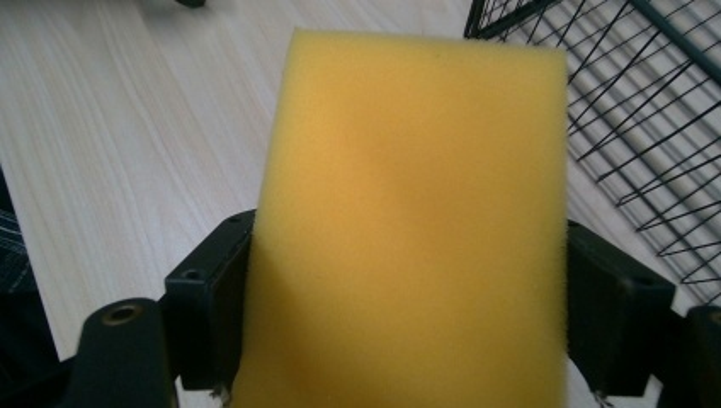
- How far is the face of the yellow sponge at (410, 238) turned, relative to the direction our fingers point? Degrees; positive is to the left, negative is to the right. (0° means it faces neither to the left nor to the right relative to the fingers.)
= 4
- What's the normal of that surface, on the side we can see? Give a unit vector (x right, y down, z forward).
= [-0.05, -0.16, -0.99]
